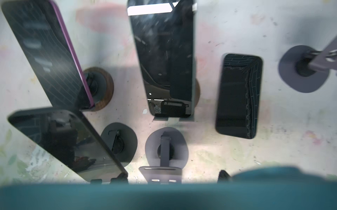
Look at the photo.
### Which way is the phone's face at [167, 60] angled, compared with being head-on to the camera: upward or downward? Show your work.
Normal (right, down, forward): (-0.11, 0.56, -0.82)
Result: downward

